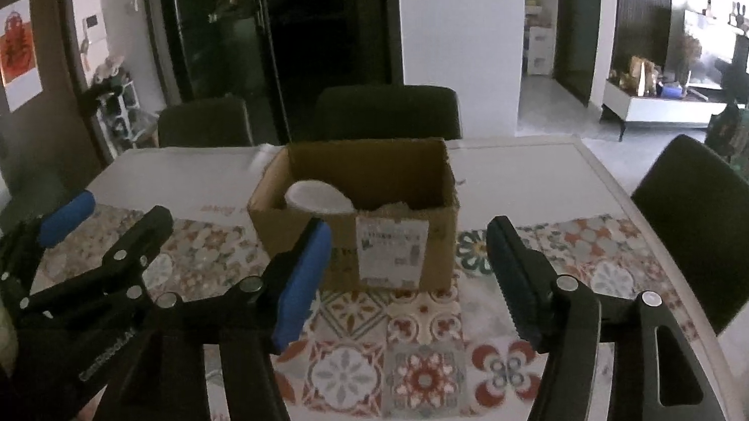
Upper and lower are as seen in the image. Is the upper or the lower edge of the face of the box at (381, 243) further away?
Lower.

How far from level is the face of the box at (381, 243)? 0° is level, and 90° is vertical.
89°.

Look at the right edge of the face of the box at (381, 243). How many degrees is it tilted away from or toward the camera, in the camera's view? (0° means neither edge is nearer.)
7° toward.

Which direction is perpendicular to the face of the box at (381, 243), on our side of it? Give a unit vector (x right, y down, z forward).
(-0.10, 0.68, -0.72)

